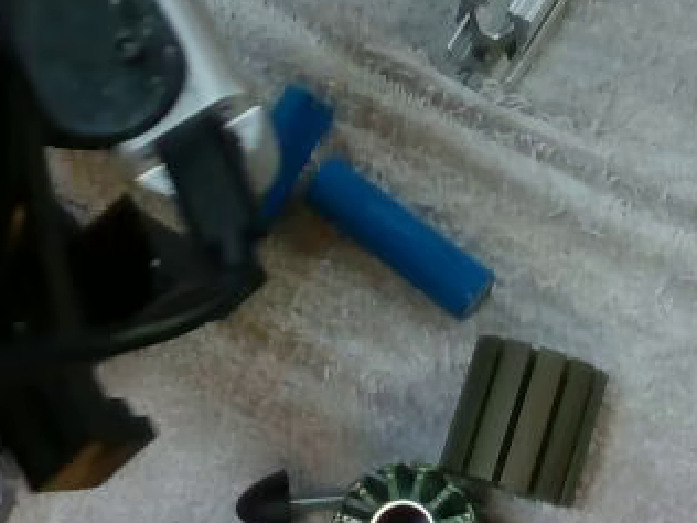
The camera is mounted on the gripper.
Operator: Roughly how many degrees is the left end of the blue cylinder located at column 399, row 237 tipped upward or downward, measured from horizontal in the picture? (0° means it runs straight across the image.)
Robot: Up by 37 degrees.
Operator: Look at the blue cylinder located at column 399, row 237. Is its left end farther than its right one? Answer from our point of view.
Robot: Yep.
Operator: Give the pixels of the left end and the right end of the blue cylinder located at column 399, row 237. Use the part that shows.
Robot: column 314, row 173 and column 482, row 300
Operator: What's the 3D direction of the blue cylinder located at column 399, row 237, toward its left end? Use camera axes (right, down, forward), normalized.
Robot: x=-0.74, y=-0.58, z=0.34
